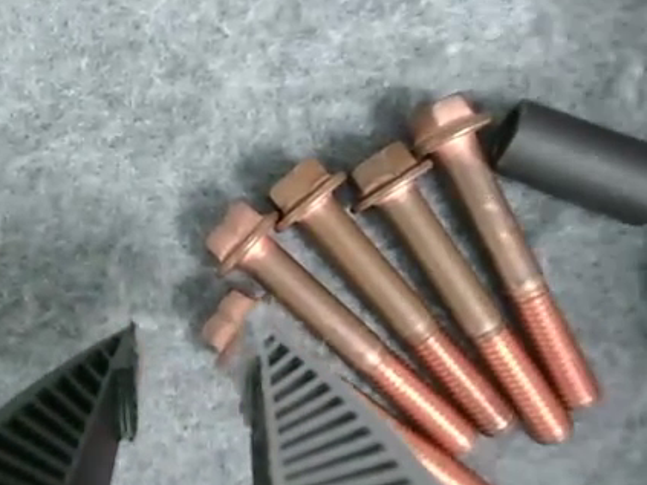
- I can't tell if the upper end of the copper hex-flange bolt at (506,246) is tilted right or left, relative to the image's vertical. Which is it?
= left
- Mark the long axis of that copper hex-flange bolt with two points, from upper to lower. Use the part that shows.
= (432,100) and (586,405)
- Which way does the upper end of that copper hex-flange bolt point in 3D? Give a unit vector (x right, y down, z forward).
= x=-0.42, y=-0.91, z=0.01
